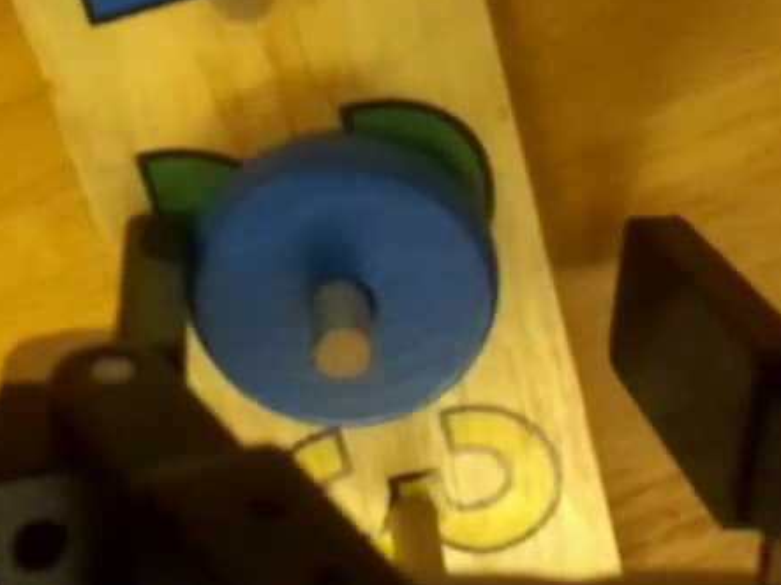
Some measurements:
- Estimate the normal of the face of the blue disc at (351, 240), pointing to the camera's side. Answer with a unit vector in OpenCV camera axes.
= (0.10, 0.48, -0.87)
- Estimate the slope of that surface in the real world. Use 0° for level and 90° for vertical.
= 1 degree
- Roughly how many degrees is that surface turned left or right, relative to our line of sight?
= 5 degrees right
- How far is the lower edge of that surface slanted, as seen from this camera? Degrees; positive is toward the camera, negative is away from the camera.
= -27
